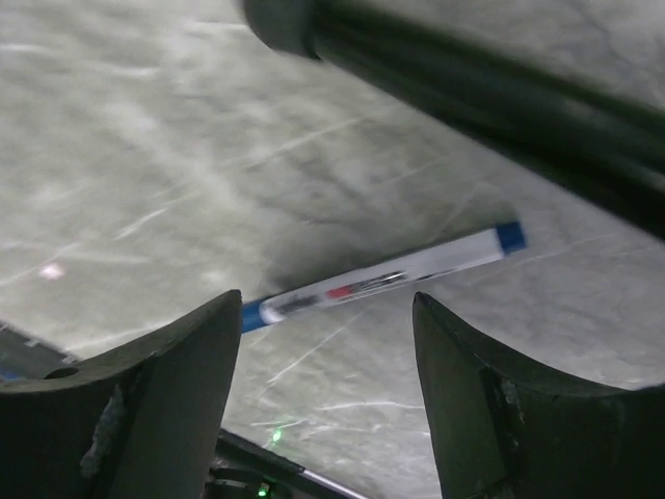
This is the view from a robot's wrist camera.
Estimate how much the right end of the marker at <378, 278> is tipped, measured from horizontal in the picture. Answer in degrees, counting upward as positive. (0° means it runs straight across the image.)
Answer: 16
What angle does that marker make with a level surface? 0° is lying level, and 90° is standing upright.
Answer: 0°
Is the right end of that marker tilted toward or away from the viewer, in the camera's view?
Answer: toward the viewer
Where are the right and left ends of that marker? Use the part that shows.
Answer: <524, 236> and <239, 318>
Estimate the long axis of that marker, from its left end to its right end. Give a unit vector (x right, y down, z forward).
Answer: x=0.84, y=-0.29, z=-0.46
